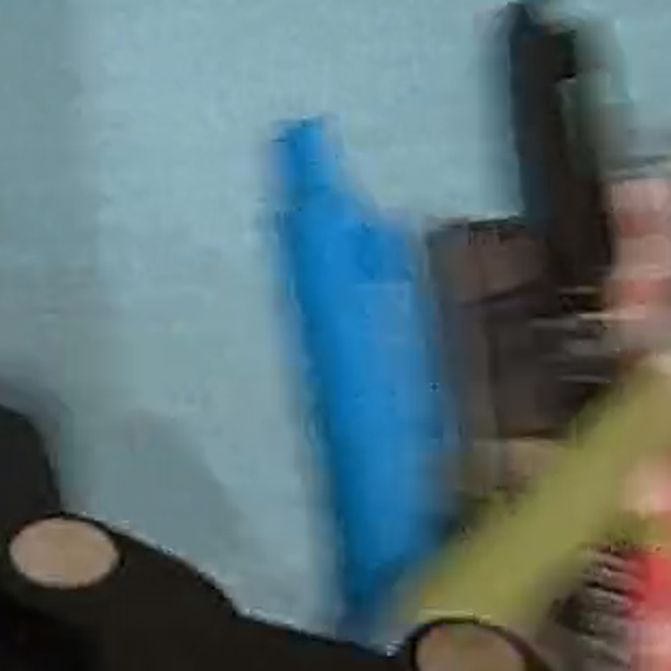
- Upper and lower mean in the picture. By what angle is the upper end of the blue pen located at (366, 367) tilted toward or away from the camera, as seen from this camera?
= 15 deg away from the camera.
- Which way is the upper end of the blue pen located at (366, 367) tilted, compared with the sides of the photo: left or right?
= Left.
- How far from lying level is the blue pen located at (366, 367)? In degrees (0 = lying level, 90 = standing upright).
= 2 deg.
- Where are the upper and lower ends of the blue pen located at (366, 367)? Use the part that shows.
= (312, 118) and (407, 617)
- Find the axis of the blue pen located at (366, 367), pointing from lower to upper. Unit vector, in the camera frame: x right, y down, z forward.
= (-0.20, -0.94, 0.28)
